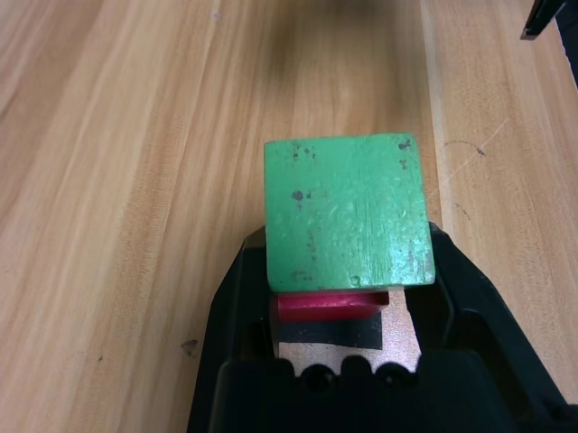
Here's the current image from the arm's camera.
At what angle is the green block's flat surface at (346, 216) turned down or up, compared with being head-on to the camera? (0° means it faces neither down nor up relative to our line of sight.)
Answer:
Up by 13°.
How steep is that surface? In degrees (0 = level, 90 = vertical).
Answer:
11°.
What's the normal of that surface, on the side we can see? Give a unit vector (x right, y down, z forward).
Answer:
[-0.05, -0.23, -0.97]
